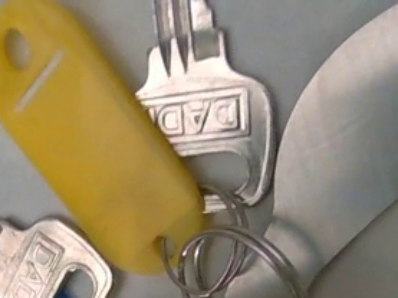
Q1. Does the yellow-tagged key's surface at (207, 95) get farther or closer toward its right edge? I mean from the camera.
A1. Closer

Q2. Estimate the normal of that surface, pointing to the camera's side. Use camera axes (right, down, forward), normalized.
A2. (-0.25, 0.02, -0.97)

